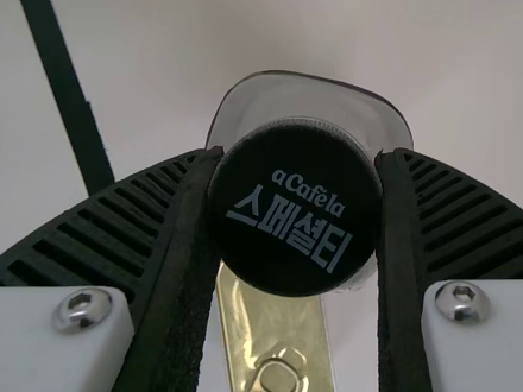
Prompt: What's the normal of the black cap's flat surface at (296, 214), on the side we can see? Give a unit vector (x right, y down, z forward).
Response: (-0.16, 0.20, -0.97)

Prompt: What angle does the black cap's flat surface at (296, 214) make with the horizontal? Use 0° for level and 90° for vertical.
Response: 7 degrees.

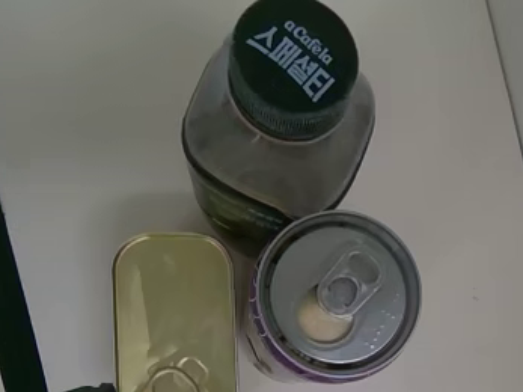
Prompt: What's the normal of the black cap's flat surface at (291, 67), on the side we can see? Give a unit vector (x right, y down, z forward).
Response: (0.05, -0.26, -0.96)

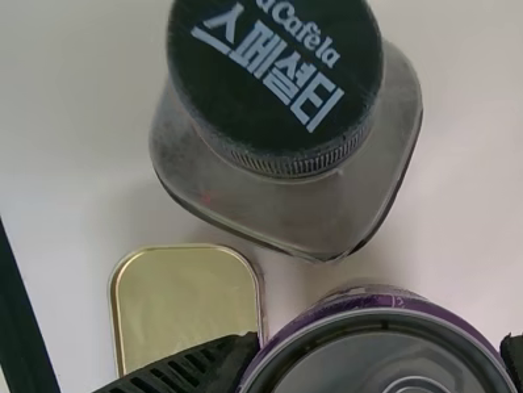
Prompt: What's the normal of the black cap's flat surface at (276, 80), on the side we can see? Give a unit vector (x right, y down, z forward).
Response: (-0.13, -0.08, -0.99)

